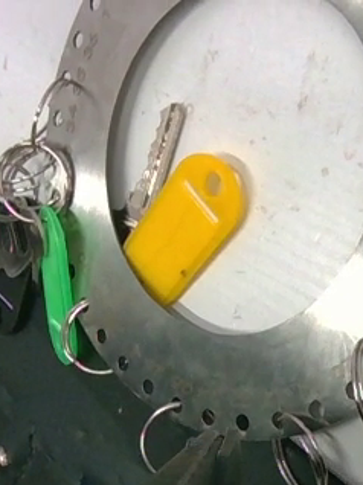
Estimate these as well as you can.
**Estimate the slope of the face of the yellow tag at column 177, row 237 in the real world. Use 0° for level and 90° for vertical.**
6 degrees

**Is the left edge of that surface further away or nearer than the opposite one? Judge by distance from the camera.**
Further away

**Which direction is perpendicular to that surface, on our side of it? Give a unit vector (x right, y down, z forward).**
(-0.67, 0.06, -0.74)

